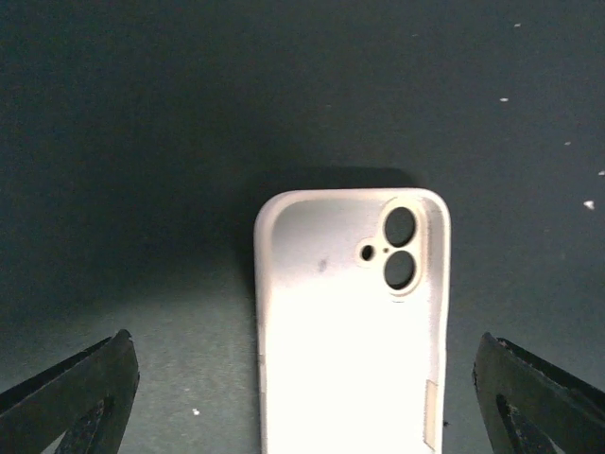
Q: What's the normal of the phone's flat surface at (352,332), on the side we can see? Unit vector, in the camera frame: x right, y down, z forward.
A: [0.34, 0.13, -0.93]
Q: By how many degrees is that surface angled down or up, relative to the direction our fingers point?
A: 17 degrees up
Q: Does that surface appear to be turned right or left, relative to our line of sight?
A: right
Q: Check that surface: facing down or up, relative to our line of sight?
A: down
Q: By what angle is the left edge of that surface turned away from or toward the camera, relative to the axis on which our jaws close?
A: 21 degrees toward
